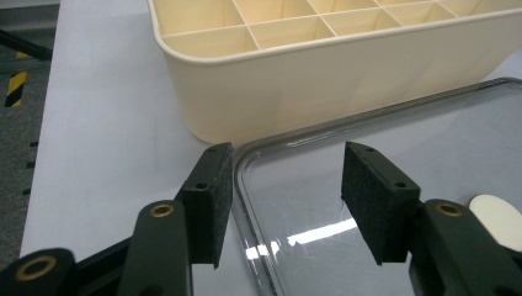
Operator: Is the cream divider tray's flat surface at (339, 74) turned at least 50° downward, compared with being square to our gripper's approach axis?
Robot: no
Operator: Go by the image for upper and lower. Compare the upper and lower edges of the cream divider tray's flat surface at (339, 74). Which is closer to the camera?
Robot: upper
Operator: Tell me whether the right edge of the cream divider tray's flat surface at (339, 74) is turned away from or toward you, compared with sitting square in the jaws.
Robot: away
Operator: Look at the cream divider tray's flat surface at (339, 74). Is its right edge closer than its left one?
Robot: no
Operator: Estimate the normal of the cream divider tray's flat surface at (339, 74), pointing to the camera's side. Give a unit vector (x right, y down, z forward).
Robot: (0.34, 0.81, -0.49)
